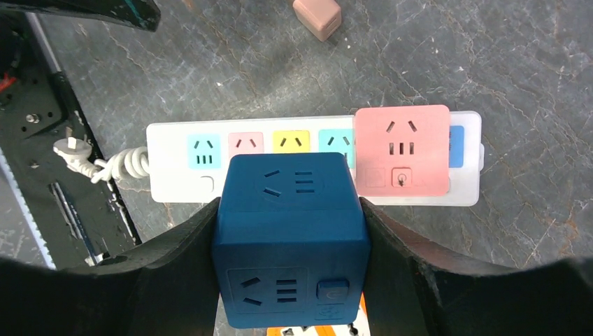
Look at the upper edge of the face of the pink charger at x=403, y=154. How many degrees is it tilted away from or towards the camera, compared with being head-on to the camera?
3° towards
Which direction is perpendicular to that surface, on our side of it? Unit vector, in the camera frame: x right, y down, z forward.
x=-0.15, y=0.09, z=-0.98
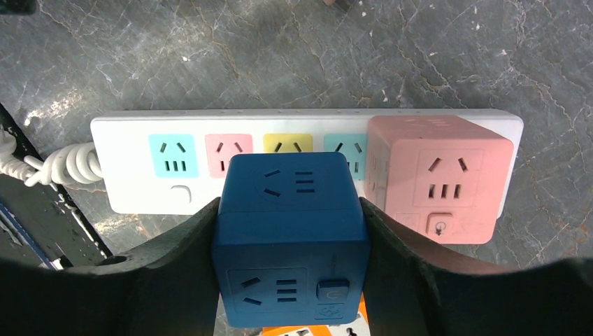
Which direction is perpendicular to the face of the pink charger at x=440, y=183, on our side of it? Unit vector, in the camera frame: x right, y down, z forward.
x=-0.04, y=0.34, z=-0.94
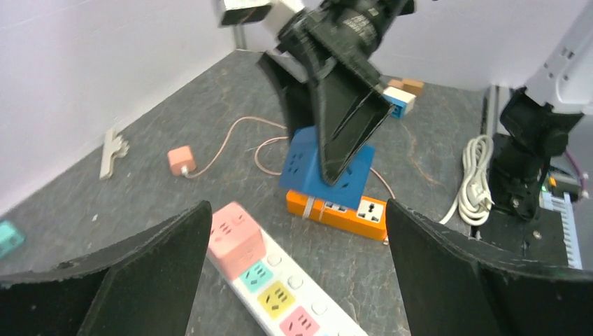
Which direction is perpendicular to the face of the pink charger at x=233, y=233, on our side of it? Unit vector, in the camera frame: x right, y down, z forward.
x=-0.07, y=-0.71, z=-0.70
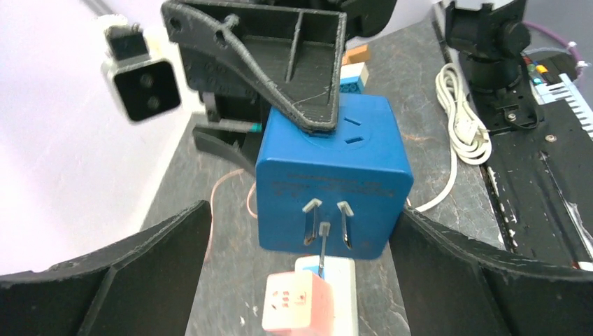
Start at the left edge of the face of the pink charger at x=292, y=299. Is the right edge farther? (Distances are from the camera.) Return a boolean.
false
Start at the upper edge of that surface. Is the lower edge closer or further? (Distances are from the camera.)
closer
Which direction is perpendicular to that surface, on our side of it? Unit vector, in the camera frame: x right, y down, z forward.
x=-0.48, y=-0.58, z=-0.66
